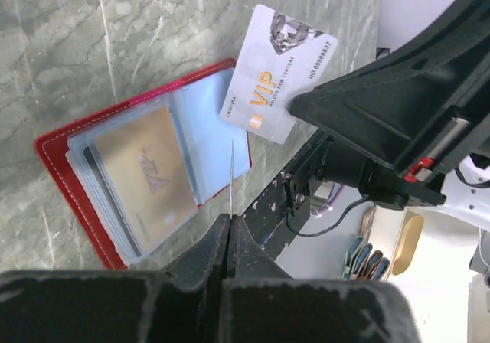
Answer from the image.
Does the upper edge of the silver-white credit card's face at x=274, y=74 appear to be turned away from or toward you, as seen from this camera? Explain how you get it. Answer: Normal (right, down, forward): (-0.20, 0.63, -0.75)
Result: toward
